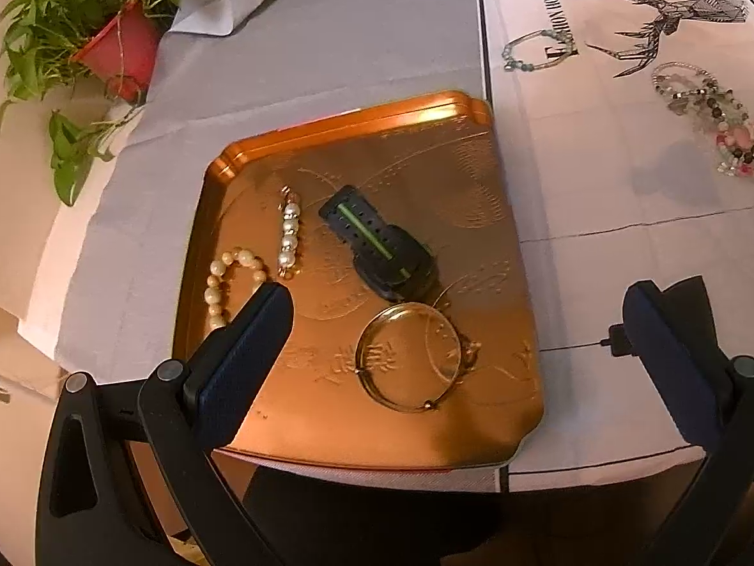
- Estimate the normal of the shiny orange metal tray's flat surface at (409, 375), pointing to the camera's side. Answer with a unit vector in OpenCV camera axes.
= (-0.37, -0.33, -0.87)
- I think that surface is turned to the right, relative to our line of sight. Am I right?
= No
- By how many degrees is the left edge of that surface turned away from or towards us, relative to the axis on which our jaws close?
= 12° away from us
